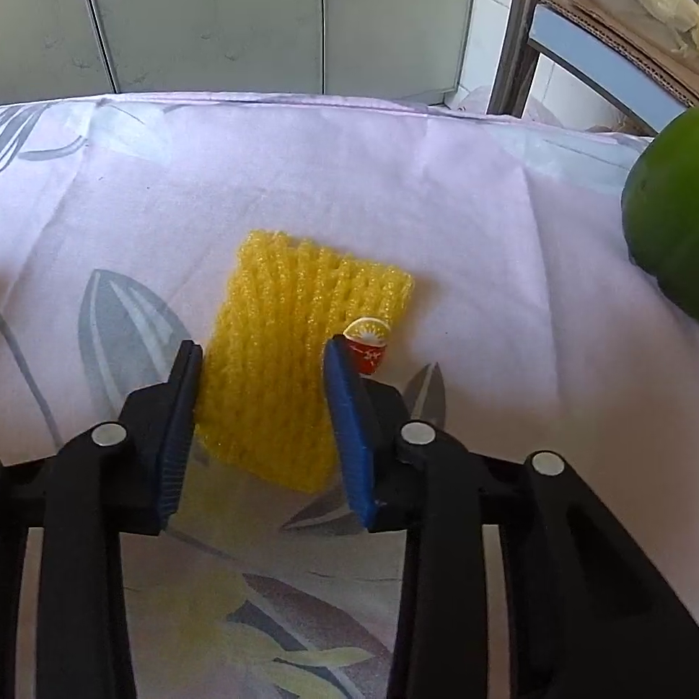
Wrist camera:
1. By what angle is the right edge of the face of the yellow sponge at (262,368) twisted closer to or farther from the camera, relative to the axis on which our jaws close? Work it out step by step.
Normal (right, down, forward): [0.13, -0.34, -0.93]
Line between the fingertips: [0.98, -0.02, 0.20]
Result: Closer by 3°.
